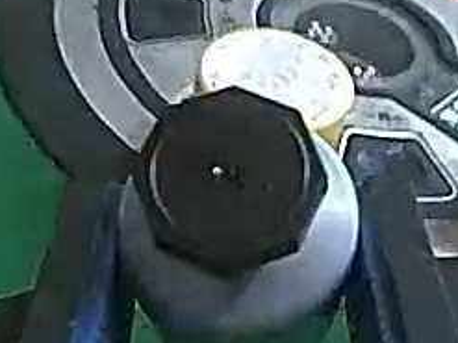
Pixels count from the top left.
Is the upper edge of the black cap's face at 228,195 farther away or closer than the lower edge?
Farther away
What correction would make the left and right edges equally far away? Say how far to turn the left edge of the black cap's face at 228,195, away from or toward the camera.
Turn it toward the camera by 5 deg
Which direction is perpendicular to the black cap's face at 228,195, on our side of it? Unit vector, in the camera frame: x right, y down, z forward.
x=-0.09, y=-0.24, z=-0.97
